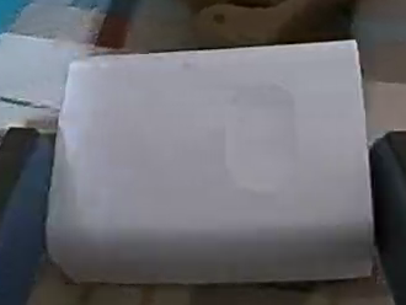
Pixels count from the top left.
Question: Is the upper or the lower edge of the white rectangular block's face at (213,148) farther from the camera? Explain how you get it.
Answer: Normal (right, down, forward): x=-0.14, y=-0.49, z=-0.86
Result: upper

